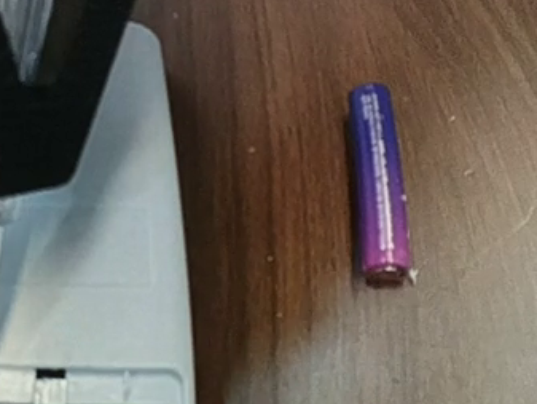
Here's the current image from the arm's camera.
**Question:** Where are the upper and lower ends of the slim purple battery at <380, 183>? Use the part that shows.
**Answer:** <368, 83> and <385, 284>

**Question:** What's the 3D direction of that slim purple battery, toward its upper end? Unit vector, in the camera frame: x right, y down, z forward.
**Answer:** [0.02, -0.91, 0.42]

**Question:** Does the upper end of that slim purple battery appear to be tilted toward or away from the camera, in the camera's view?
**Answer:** Away

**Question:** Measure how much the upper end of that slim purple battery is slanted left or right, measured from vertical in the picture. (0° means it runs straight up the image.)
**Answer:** Left by 5°

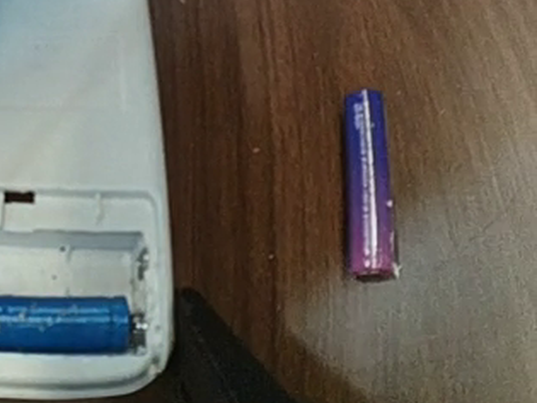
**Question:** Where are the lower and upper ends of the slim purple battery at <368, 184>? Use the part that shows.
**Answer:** <372, 279> and <359, 90>

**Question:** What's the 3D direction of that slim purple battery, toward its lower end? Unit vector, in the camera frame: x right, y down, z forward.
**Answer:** [0.02, 0.97, -0.23]

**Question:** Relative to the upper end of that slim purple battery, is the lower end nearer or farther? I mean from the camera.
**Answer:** Nearer

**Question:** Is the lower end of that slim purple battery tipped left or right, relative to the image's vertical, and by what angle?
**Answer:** Right by 4°

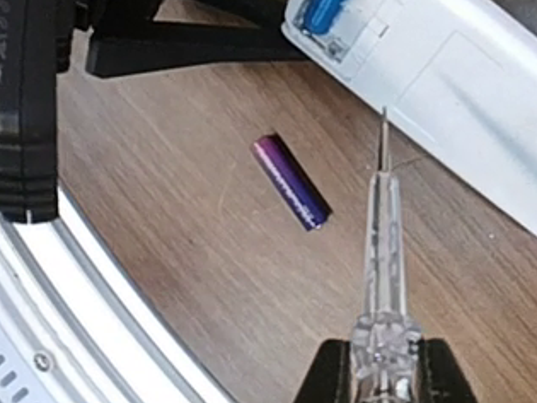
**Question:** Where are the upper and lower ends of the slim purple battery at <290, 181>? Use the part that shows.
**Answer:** <260, 138> and <321, 225>

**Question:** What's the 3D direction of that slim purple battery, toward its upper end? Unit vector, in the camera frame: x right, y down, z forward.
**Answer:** [-0.57, -0.82, -0.01]

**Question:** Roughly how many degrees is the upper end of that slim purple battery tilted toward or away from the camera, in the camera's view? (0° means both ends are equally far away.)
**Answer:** Toward by 1°

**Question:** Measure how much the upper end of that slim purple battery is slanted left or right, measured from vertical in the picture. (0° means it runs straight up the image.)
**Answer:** Left by 35°

